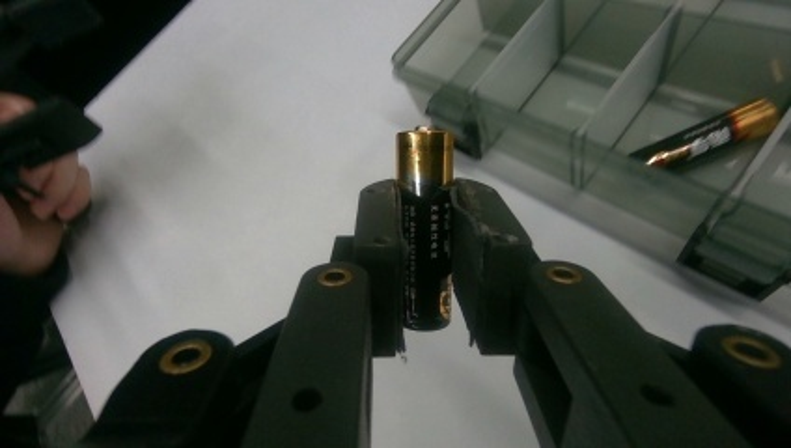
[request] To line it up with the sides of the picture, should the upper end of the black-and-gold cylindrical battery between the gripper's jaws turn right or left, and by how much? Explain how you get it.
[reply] Ends: upper 425,127; lower 430,329
Result: Turn it 1° right
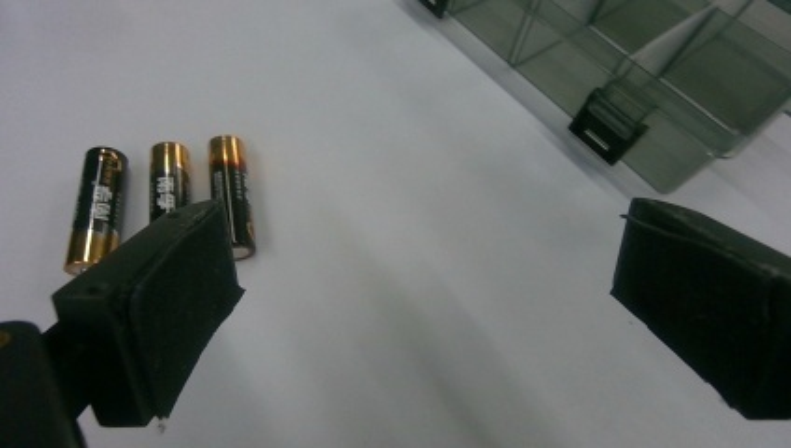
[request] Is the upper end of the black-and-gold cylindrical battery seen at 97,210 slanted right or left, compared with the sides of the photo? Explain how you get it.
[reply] Ends: upper 108,148; lower 85,274
Result: Right
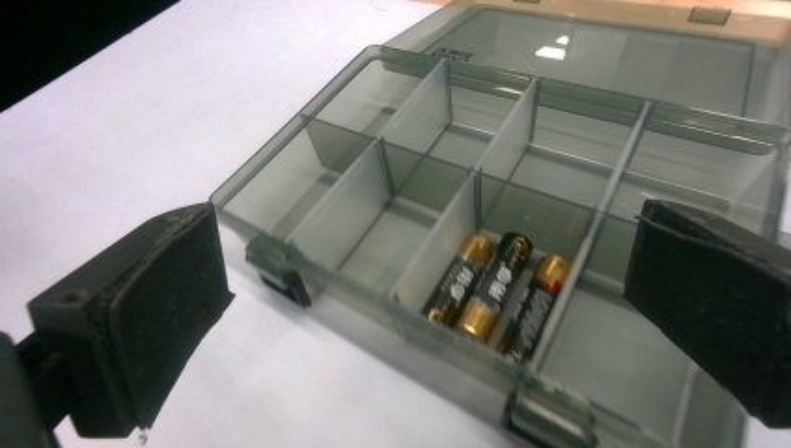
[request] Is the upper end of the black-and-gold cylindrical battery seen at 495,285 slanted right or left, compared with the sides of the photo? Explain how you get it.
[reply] Ends: upper 520,234; lower 470,337
Result: Right
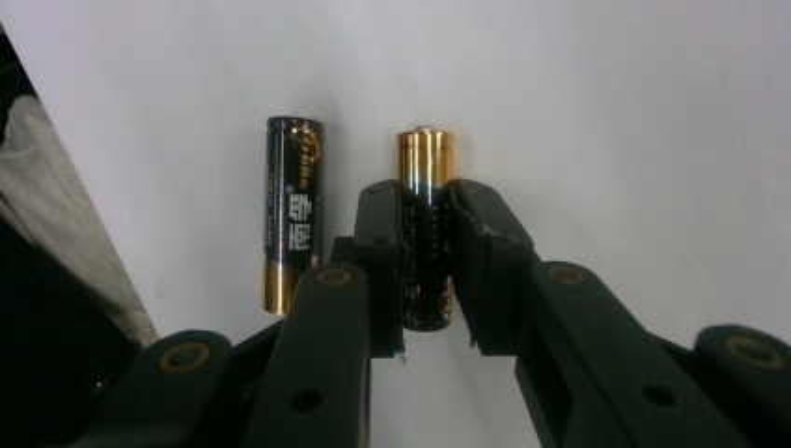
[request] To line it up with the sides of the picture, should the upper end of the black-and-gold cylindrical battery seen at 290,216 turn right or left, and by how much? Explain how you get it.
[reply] Ends: upper 297,117; lower 283,314
Result: Turn it 4° left
